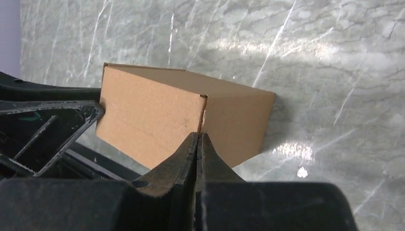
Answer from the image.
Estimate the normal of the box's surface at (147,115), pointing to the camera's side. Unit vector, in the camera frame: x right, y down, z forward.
[-0.61, 0.04, -0.79]

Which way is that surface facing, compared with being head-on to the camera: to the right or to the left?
left

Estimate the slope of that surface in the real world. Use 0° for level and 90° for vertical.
2 degrees

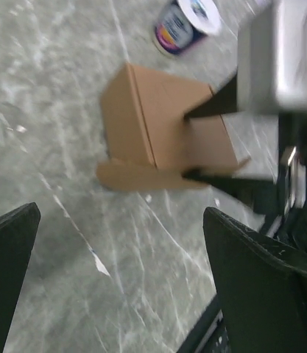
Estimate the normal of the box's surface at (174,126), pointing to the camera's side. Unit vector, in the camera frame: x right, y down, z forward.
[0.57, -0.34, -0.75]

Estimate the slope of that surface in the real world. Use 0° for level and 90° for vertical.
5 degrees

